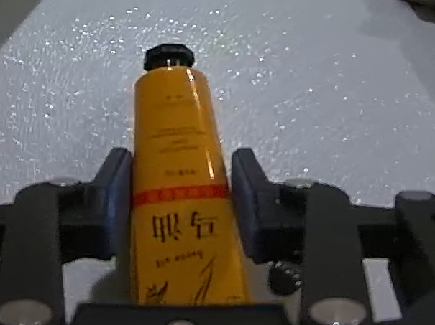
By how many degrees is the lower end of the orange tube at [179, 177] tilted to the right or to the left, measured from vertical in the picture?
To the right by 5 deg.
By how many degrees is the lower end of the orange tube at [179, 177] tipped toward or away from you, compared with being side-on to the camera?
Toward me by 36 deg.
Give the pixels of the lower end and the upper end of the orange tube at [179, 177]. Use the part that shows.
[191, 309] and [167, 44]
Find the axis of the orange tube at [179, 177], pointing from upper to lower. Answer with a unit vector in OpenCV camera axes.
[0.12, 0.82, -0.56]
